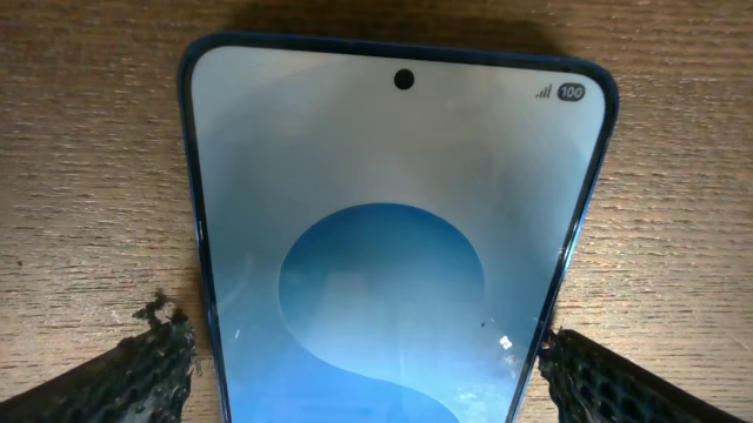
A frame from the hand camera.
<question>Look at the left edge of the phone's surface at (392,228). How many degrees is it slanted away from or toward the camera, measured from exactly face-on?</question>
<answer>toward the camera by 4°</answer>
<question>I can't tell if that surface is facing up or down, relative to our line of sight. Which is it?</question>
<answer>down</answer>
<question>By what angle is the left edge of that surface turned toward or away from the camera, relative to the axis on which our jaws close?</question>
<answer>toward the camera by 2°</answer>
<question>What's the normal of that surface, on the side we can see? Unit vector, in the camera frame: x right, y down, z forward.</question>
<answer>(0.03, 0.41, -0.91)</answer>
